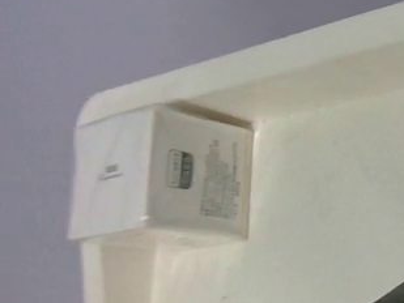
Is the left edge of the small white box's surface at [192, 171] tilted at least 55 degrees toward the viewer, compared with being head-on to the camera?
No.

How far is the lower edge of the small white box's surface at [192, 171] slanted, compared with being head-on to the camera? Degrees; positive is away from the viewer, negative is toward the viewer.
-8

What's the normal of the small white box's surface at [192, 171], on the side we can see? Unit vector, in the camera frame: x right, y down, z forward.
(0.52, -0.13, -0.84)

